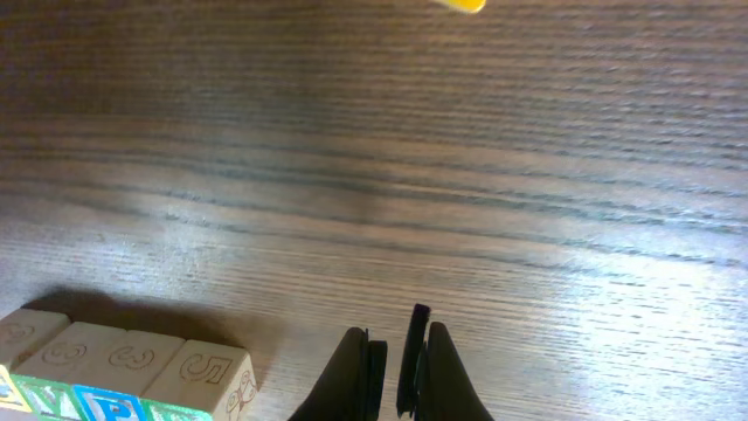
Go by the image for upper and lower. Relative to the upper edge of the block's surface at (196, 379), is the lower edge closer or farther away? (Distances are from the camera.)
closer
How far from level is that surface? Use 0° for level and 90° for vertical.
87°
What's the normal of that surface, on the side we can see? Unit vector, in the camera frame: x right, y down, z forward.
x=0.04, y=-0.86, z=-0.50
